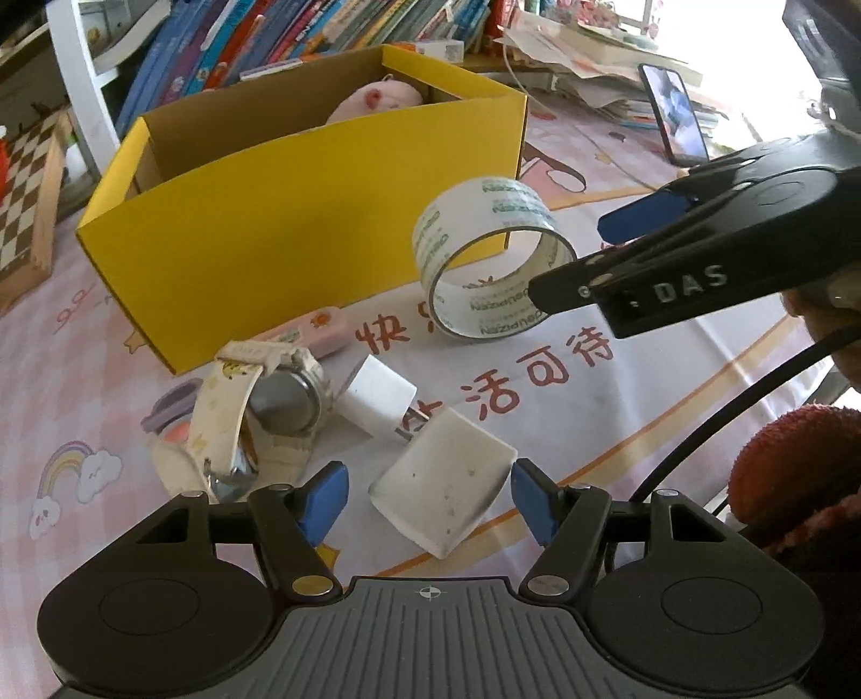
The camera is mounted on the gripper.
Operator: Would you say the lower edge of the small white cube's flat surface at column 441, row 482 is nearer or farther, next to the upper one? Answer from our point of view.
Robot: Nearer
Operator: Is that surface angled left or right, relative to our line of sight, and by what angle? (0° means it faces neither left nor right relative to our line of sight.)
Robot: 4° right
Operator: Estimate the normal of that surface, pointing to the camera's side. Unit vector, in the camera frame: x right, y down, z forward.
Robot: x=0.05, y=-0.57, z=-0.82
